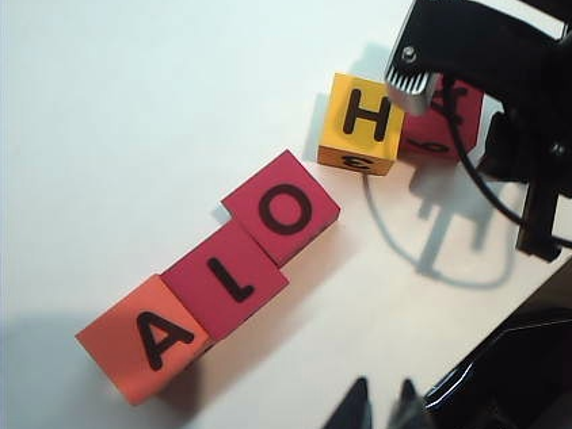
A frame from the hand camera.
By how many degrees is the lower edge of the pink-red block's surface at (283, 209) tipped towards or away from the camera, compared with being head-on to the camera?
6 deg towards.
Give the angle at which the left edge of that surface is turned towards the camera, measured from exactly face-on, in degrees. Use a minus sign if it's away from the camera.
0
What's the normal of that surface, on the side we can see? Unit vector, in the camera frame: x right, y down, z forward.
[0.00, -0.09, -1.00]
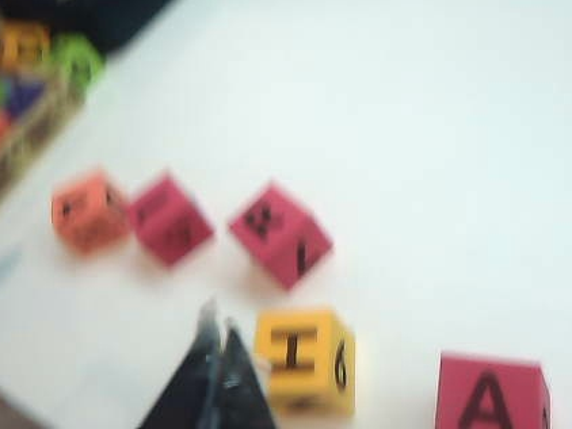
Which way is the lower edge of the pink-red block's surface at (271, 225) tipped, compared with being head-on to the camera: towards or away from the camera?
Towards.
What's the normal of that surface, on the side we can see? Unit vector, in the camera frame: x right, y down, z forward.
[-0.38, -0.54, -0.75]
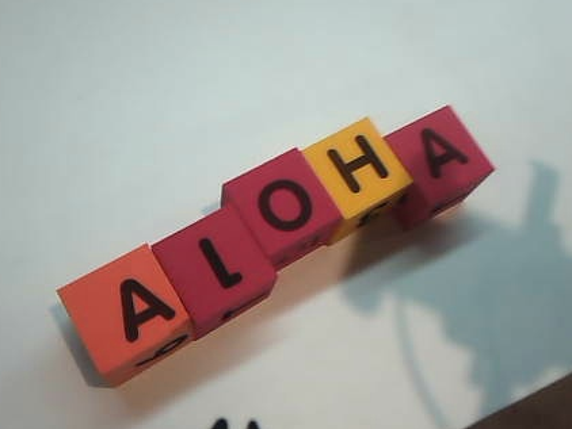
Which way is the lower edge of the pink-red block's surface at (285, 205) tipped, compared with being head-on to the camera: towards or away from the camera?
Towards.
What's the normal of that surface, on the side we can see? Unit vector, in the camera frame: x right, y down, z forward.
[0.10, -0.31, -0.95]
